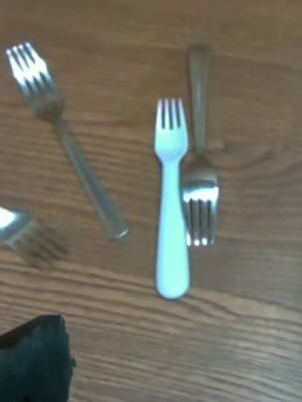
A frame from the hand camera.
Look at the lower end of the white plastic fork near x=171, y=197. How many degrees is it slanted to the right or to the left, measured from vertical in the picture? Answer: 0 deg.
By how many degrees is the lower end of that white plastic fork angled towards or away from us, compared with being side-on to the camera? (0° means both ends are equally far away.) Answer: 28 deg towards.
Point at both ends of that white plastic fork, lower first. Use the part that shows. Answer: x=172, y=298 and x=170, y=99
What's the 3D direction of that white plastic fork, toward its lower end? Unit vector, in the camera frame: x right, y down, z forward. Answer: [0.00, 0.89, -0.45]
